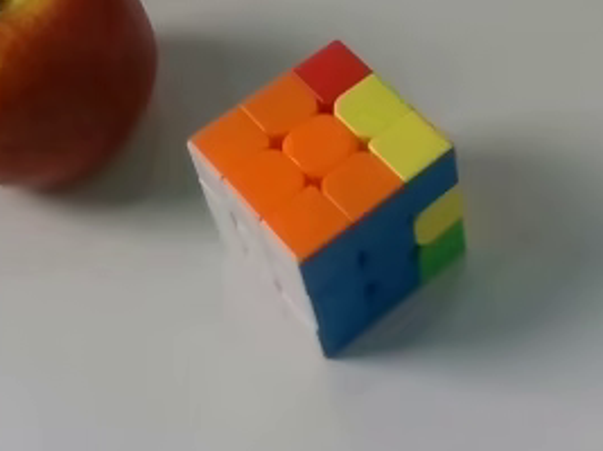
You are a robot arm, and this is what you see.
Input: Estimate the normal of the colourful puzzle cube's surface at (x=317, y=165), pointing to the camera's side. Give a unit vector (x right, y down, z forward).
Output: x=-0.15, y=-0.54, z=-0.83
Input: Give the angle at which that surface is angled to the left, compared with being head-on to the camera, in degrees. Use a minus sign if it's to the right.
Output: 10
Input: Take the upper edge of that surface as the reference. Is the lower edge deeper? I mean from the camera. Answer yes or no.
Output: No.
